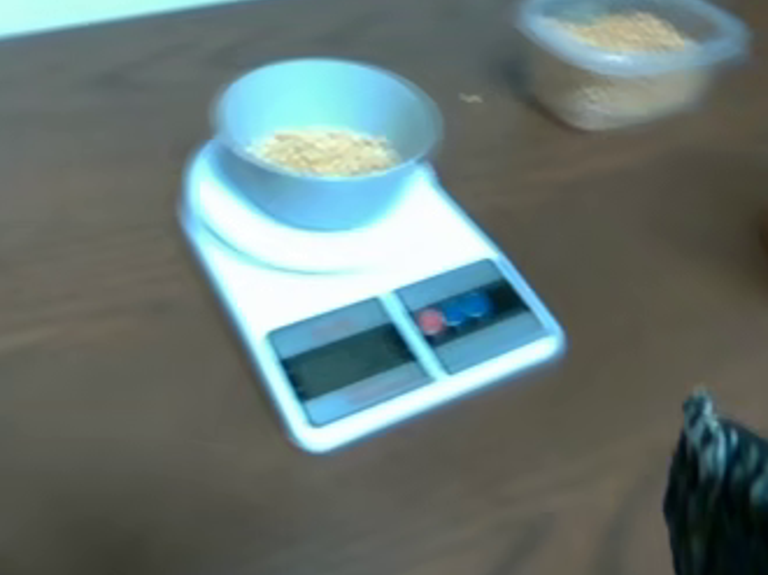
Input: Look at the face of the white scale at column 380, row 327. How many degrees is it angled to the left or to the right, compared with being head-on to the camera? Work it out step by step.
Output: Normal (right, down, forward): (0.18, -0.62, -0.76)
Result: 13° right
